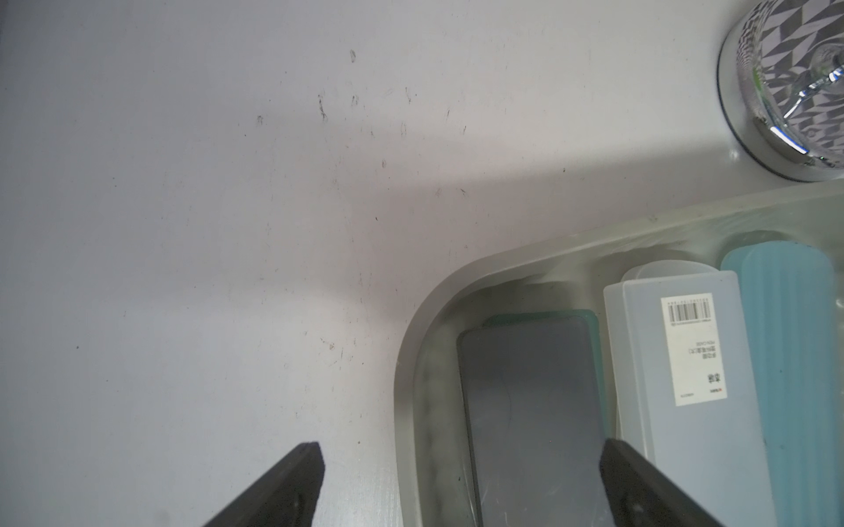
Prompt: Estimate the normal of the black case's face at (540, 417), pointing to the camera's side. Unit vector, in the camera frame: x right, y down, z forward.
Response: [0.06, -0.15, -0.99]

